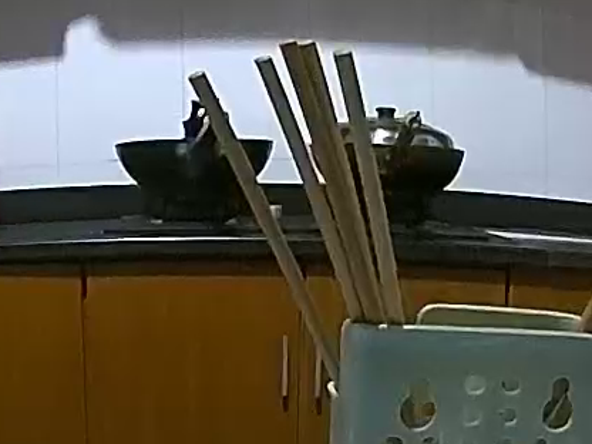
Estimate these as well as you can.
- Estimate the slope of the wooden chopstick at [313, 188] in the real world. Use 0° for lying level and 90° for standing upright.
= 61 degrees
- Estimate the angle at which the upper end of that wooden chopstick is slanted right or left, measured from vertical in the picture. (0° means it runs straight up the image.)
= 20 degrees left
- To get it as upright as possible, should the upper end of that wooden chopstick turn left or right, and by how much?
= turn it 21 degrees right
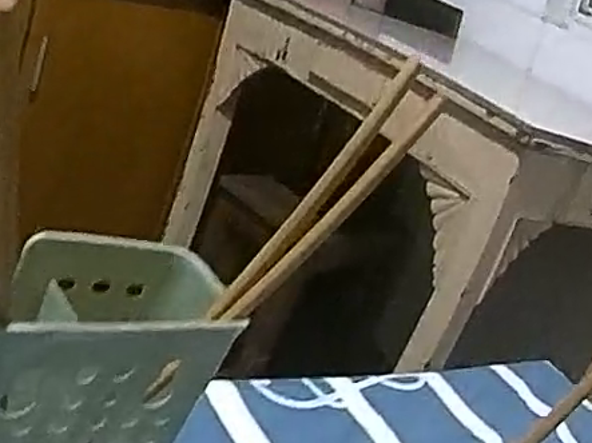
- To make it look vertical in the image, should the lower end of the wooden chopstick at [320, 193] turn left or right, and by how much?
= turn it 39 degrees right
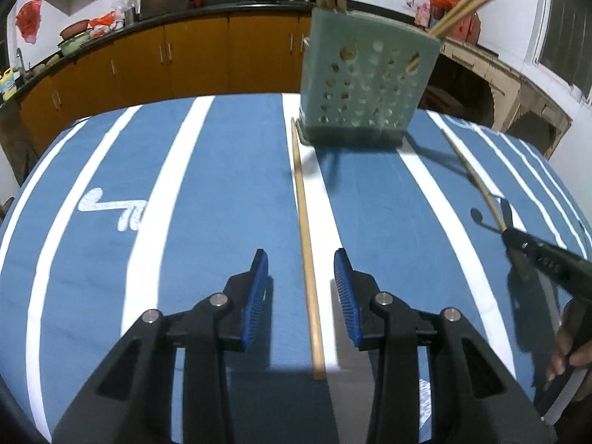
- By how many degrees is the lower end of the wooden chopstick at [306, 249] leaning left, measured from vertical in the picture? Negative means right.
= -6
